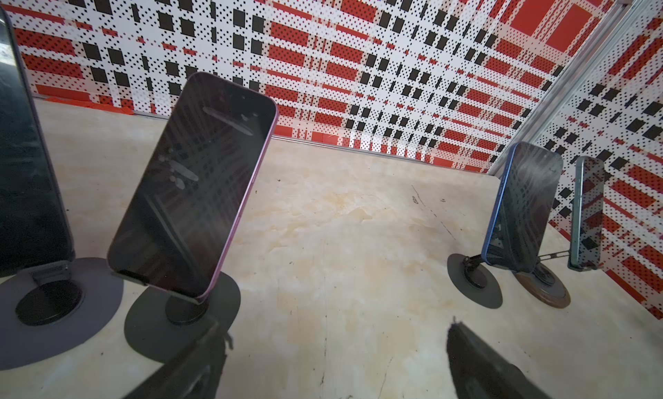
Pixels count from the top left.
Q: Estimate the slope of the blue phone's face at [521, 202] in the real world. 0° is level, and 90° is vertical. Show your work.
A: Normal (right, down, forward): x=0.12, y=0.05, z=-0.99
Up: x=0.27, y=-0.76, z=-0.59
Result: 54 degrees.
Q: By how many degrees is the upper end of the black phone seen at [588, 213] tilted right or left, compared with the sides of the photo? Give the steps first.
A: Ends: upper [591, 155]; lower [585, 271]
Result: Right by 3 degrees.
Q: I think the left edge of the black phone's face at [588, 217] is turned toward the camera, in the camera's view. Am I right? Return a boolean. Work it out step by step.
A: Normal (right, down, forward): x=0.40, y=0.00, z=-0.92
Result: True
